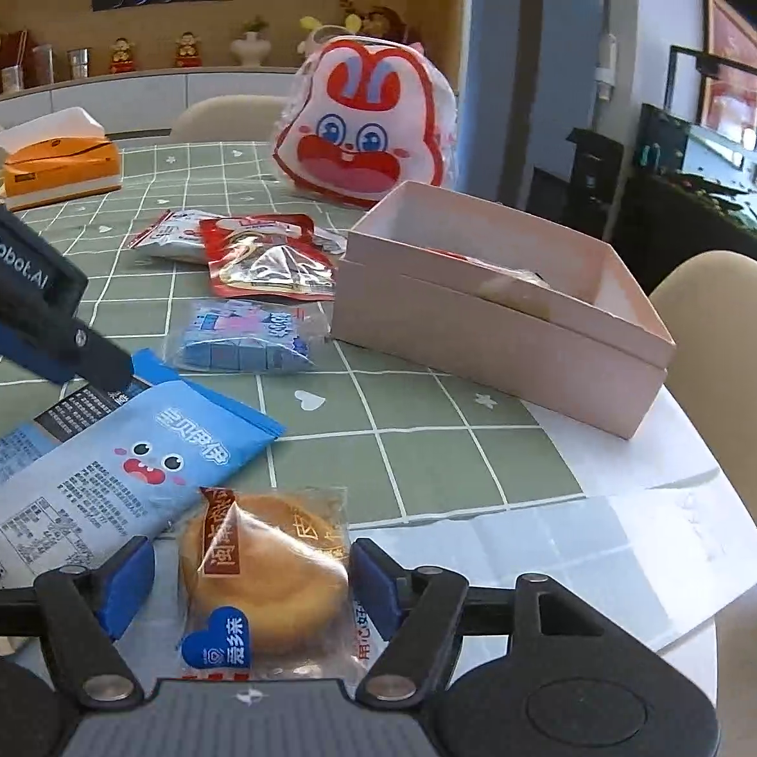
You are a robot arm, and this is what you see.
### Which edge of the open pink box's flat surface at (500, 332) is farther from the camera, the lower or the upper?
lower

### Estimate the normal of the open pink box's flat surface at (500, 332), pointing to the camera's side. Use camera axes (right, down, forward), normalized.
x=-0.25, y=0.47, z=-0.85

